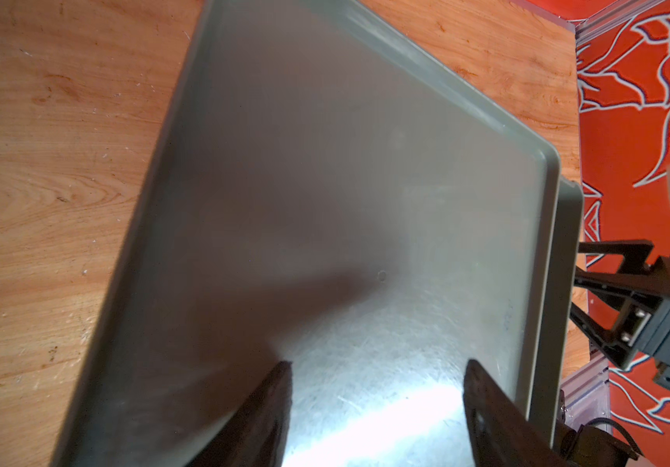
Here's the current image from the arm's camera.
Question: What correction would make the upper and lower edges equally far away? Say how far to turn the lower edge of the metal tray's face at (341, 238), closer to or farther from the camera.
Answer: Turn it 2° closer to the camera.

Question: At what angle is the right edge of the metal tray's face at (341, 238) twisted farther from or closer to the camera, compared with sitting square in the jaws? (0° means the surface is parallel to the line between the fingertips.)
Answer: 26° farther.

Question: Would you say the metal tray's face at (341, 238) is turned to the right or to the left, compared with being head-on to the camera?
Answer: Right.

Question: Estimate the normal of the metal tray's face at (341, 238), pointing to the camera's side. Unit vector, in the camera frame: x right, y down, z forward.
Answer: [0.29, 0.01, -0.96]

